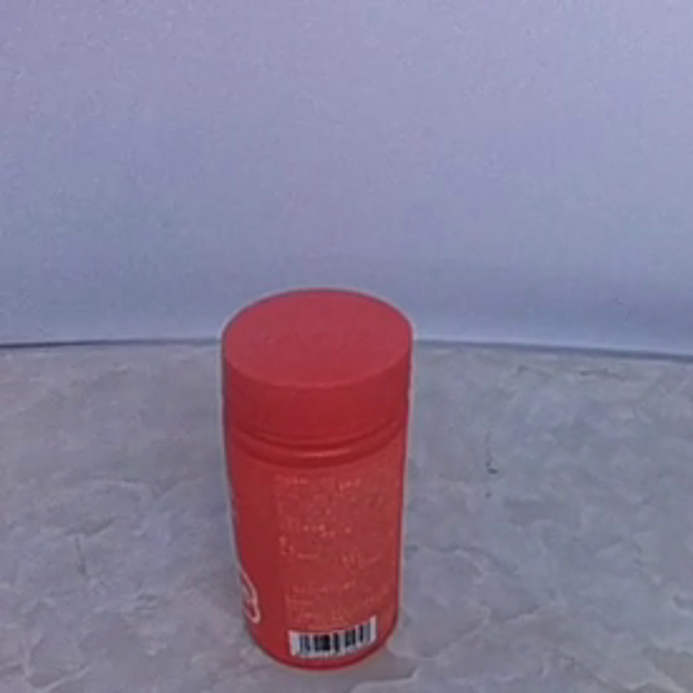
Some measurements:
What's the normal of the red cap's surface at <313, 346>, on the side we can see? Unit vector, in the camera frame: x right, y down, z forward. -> [0.00, -0.85, -0.53]
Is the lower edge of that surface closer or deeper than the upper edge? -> closer
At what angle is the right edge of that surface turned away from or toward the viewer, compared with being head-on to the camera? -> 3 degrees toward
